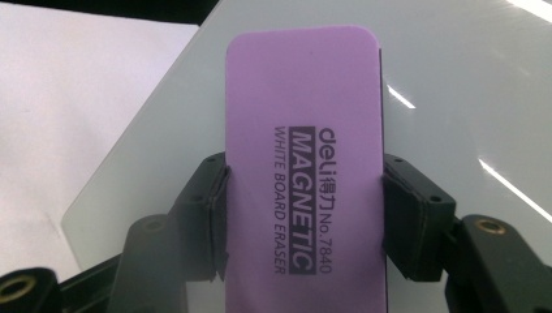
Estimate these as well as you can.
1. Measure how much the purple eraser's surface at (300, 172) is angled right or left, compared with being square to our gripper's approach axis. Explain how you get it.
Normal (right, down, forward): [-0.11, -0.03, -0.99]
Fingers: [-0.01, -0.31, 0.95]
Result: left by 7°
